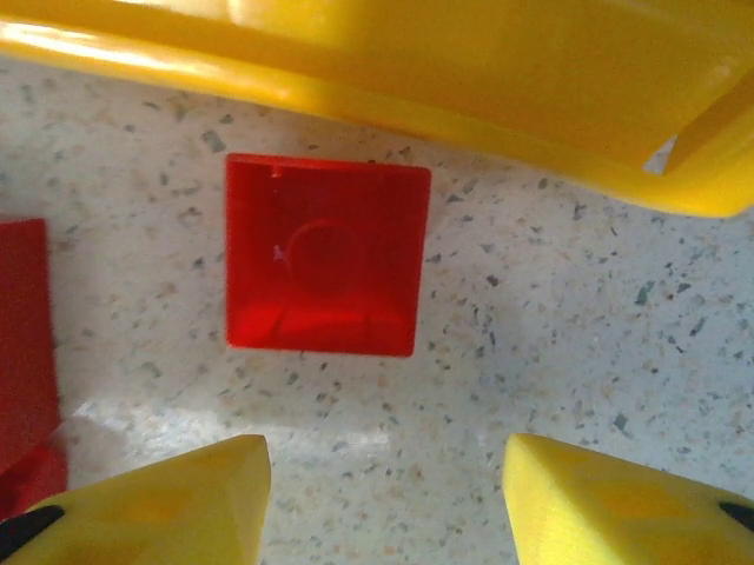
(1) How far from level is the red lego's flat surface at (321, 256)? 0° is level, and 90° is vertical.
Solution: 1 deg
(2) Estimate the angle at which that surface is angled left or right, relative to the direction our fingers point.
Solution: right by 4 deg
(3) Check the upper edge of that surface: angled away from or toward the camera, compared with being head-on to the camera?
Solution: toward
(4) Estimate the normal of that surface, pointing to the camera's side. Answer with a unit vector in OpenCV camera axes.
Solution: (0.05, 0.23, -0.97)
